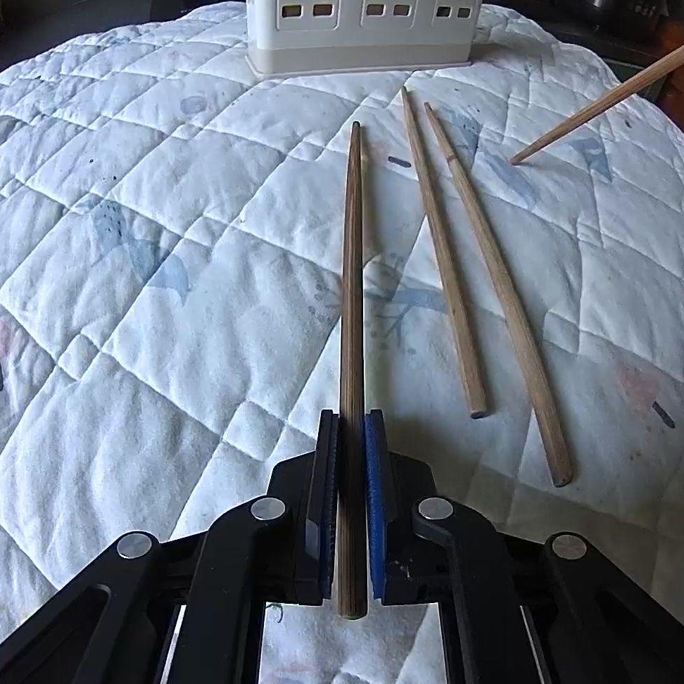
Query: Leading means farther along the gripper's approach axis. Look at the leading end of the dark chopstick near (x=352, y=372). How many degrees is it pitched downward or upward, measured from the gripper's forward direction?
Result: Upward by 34 degrees
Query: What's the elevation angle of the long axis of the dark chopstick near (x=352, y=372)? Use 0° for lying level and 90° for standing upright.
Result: 5 degrees
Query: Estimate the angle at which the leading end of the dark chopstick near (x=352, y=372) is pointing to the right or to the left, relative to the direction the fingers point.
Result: To the right by 1 degree
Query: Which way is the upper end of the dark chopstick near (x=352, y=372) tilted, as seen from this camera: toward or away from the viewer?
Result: Away from the viewer
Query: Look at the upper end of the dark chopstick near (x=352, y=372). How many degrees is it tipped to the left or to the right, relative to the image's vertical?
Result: 0 degrees
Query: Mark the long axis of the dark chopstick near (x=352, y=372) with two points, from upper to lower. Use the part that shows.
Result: (x=354, y=122) and (x=350, y=619)
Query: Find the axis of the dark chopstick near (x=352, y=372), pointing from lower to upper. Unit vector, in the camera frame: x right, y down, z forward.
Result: [0.02, -0.80, 0.60]
